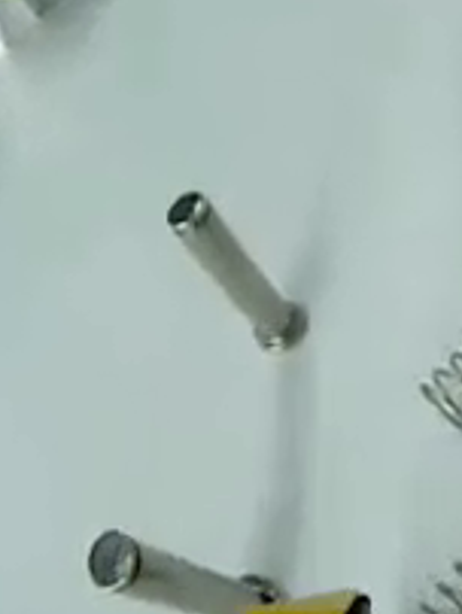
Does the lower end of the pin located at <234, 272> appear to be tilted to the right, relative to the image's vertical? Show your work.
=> Ends: lower <294, 344>; upper <176, 199>
Result: Yes.
